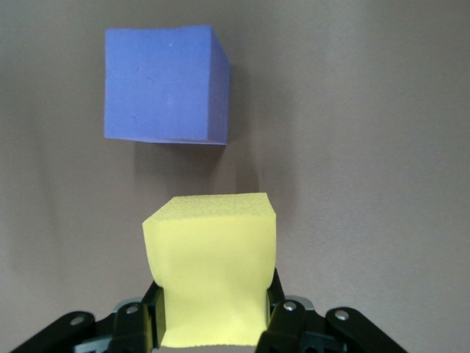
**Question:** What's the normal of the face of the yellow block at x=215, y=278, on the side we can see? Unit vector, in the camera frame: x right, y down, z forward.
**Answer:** x=-0.03, y=0.08, z=-1.00

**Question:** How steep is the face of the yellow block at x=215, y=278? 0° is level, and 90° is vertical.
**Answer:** 7°

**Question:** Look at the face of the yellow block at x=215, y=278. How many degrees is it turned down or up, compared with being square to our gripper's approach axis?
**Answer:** 2° up

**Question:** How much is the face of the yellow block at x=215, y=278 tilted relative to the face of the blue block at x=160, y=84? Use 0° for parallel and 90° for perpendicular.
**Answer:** 5°

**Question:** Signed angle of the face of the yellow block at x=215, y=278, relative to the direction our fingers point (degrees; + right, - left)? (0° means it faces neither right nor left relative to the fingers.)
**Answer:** -2

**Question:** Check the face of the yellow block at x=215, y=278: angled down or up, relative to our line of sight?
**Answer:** down

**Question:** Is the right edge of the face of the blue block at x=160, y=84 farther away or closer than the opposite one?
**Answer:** closer

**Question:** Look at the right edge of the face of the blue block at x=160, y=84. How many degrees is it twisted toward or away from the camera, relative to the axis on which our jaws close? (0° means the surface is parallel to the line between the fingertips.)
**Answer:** 6° toward the camera

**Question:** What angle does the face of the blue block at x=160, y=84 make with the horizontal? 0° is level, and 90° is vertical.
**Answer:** 2°

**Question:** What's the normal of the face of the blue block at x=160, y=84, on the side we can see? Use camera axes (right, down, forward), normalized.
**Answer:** x=-0.11, y=0.10, z=-0.99

